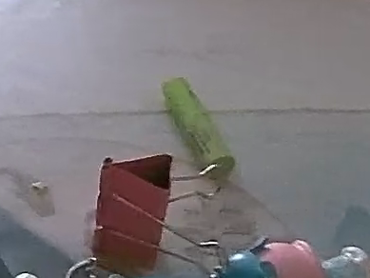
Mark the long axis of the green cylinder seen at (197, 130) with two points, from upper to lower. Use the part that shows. (167, 80) and (226, 180)
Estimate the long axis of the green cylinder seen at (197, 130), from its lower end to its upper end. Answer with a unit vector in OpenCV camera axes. x=-0.34, y=-0.62, z=0.71
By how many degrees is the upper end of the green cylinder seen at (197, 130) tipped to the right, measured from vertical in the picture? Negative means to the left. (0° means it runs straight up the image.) -30
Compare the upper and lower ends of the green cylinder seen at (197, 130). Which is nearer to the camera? lower
